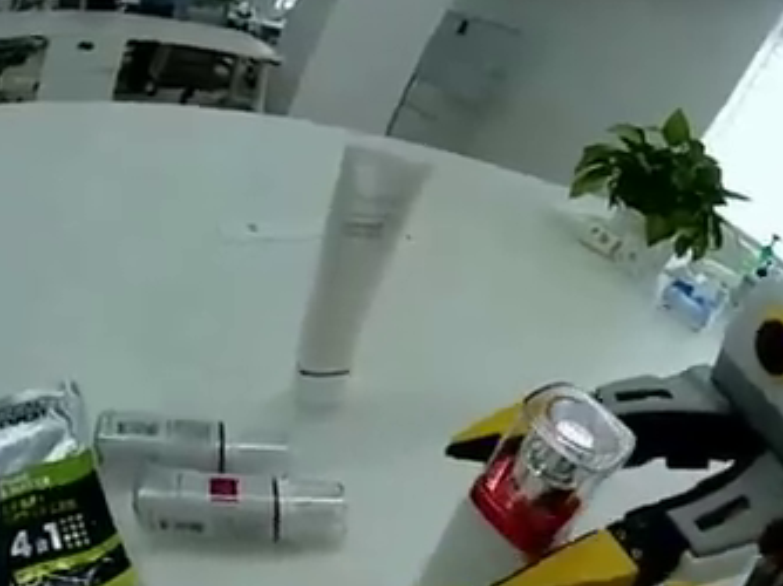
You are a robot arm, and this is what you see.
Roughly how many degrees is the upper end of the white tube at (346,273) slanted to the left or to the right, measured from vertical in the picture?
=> 17° to the right
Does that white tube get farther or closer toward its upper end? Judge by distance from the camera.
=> closer
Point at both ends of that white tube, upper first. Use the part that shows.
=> (390,151) and (313,399)
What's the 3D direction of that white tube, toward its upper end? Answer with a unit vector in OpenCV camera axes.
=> [0.30, -0.85, -0.42]
